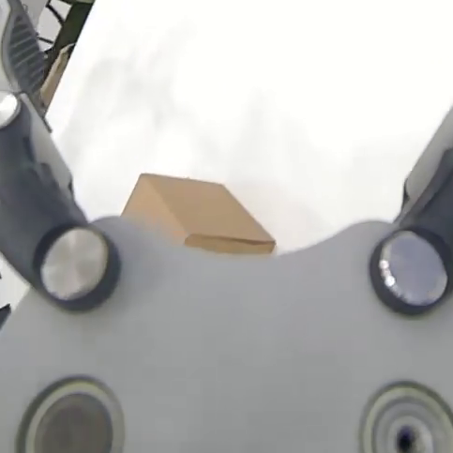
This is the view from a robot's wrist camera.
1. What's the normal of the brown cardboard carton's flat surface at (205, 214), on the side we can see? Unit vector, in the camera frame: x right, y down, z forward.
(0.38, -0.83, -0.40)
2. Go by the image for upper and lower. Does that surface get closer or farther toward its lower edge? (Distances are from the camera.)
closer
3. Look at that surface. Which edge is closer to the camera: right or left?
the left edge
